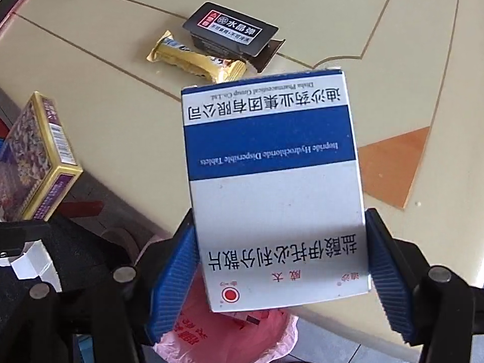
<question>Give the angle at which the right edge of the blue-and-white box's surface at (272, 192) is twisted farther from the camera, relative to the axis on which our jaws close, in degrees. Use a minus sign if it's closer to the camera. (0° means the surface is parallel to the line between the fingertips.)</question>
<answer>1</answer>
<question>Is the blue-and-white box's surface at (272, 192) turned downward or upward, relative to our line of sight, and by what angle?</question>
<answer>Down by 3°.</answer>
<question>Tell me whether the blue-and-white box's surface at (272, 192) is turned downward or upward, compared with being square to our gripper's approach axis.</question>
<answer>Up.</answer>
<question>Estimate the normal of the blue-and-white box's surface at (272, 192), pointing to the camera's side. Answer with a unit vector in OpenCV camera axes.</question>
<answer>x=-0.10, y=0.01, z=-0.99</answer>
